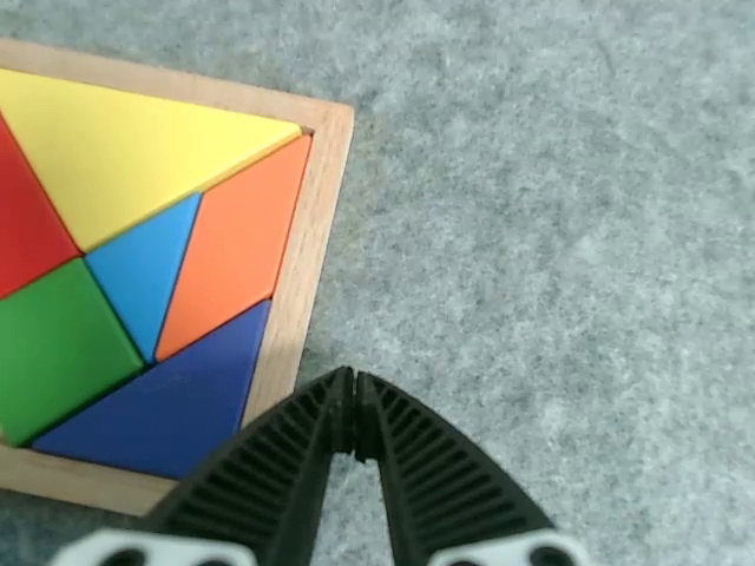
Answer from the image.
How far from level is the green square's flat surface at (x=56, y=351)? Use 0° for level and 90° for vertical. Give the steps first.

Normal (right, down, forward): x=0.02, y=-0.25, z=-0.97
Up: x=0.03, y=-0.26, z=-0.96
Result: 1°

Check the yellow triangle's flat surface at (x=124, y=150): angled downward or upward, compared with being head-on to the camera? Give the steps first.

Normal (right, down, forward): x=0.05, y=-0.27, z=-0.96
Result: upward

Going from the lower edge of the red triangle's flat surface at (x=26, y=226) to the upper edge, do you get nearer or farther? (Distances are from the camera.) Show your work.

Normal (right, down, forward): x=0.02, y=-0.26, z=-0.97
Result: farther

